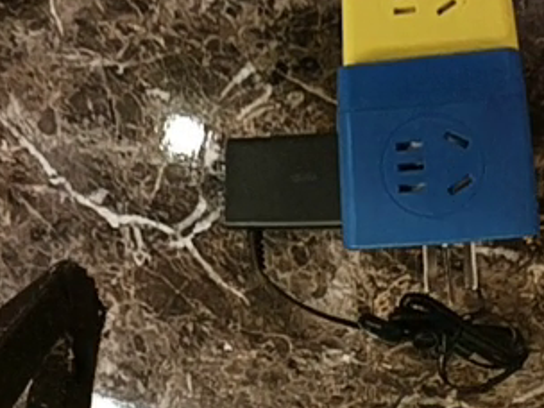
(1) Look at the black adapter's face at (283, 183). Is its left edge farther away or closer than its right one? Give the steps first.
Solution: Normal (right, down, forward): [-0.38, -0.05, -0.92]
Result: Farther away
